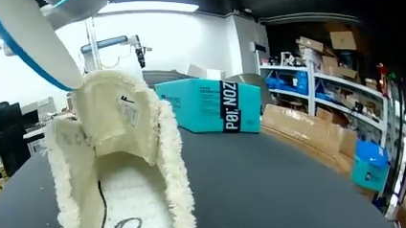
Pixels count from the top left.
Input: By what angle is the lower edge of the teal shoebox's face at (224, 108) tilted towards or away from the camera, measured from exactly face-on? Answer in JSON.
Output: {"direction": "away", "degrees": 7}
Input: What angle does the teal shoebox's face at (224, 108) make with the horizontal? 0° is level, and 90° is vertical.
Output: 89°
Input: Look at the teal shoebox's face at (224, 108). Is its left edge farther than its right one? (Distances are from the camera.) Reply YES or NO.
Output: NO
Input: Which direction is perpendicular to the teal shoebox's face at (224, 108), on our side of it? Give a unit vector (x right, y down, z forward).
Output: [0.46, 0.12, -0.88]
